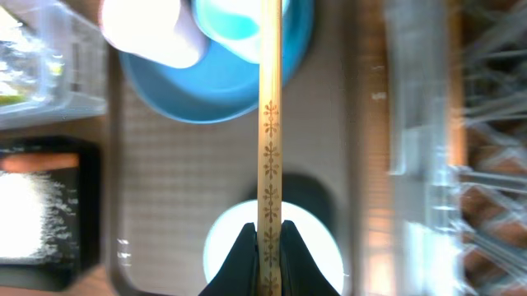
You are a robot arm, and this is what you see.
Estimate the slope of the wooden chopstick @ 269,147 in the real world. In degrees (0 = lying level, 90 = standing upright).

5 degrees.

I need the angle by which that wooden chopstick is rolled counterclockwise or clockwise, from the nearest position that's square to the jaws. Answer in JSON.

{"direction": "none", "degrees": 0}

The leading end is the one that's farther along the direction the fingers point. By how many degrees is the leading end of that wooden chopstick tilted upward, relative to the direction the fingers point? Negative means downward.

58

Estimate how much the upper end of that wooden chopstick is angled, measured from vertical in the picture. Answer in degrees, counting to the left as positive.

-1

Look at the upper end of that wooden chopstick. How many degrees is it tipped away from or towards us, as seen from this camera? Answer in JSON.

{"direction": "away", "degrees": 9}

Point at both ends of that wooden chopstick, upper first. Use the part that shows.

270,0 and 268,295

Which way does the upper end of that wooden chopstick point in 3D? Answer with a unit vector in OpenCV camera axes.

(0.01, -0.99, 0.12)

